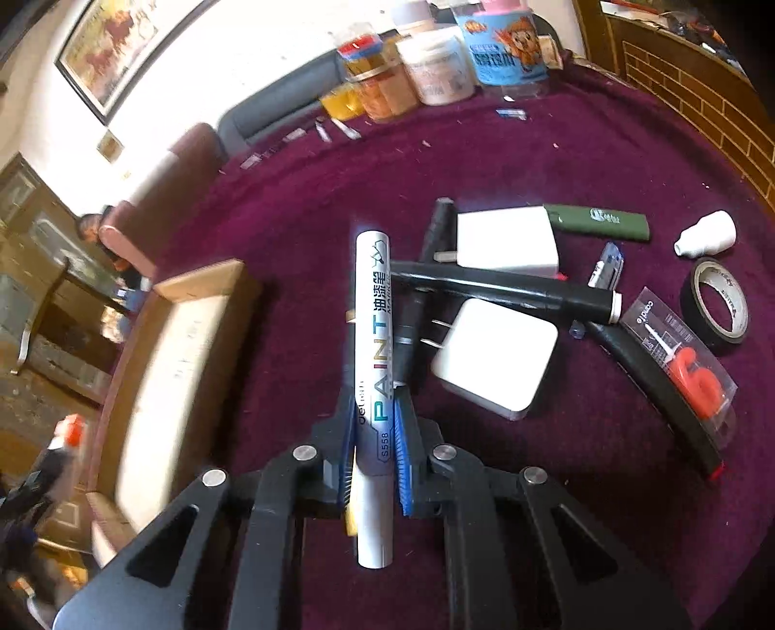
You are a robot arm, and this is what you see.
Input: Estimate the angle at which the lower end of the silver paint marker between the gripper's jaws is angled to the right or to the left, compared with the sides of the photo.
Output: 1 deg left
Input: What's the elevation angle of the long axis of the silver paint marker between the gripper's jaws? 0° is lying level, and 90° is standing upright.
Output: 12 deg
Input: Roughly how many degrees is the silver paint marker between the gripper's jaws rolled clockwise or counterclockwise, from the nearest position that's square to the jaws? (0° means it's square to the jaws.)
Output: 1 deg CW
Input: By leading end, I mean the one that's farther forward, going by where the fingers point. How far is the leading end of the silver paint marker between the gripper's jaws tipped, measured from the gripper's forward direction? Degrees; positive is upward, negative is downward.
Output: 57
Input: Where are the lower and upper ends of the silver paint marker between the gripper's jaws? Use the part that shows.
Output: (372, 569) and (375, 230)
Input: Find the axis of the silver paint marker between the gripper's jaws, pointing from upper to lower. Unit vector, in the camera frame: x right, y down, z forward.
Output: [0.00, 0.95, -0.33]
